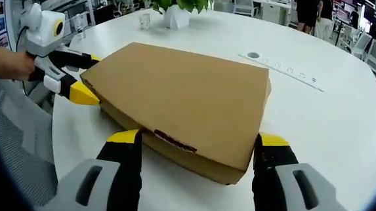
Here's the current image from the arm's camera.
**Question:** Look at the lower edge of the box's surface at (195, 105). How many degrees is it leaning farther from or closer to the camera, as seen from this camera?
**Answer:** closer to the camera by 42 degrees

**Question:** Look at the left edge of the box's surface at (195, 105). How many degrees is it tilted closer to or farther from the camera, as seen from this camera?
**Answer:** farther from the camera by 3 degrees

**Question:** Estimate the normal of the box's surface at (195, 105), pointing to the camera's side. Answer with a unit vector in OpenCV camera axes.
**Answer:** (-0.07, -0.66, -0.75)

